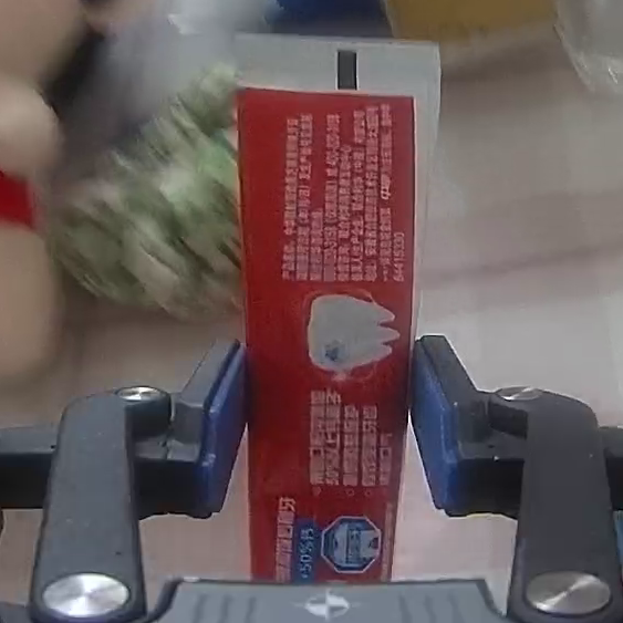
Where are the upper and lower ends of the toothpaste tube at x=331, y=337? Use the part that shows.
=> x=340, y=89 and x=321, y=583
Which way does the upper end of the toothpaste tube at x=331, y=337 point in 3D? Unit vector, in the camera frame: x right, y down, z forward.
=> (0.03, -0.96, -0.27)
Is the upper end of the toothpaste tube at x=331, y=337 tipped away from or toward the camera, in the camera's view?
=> toward
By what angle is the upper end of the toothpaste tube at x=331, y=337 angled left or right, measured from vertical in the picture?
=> 2° right
